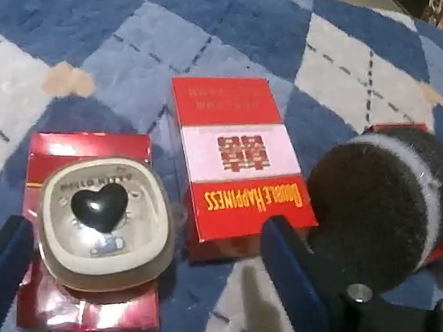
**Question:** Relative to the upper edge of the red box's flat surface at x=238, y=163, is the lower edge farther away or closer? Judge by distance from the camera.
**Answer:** Closer.

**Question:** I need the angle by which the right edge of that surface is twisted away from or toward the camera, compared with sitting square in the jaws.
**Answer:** Away by 4 deg.

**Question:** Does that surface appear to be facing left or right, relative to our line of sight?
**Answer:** Right.

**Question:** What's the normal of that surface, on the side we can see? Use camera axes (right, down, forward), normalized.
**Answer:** [0.26, -0.50, -0.83]

